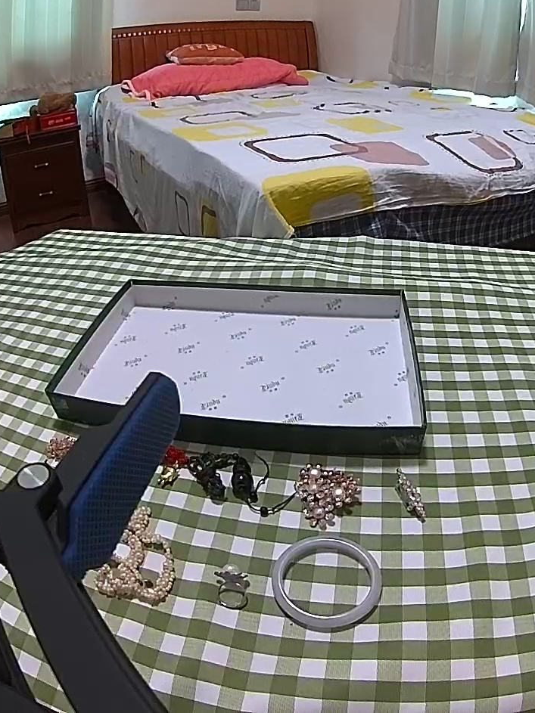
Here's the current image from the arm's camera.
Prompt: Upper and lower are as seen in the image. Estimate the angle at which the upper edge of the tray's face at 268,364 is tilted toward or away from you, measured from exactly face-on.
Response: 50° away

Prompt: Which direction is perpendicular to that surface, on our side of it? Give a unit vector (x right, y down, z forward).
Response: (-0.07, -0.78, -0.62)

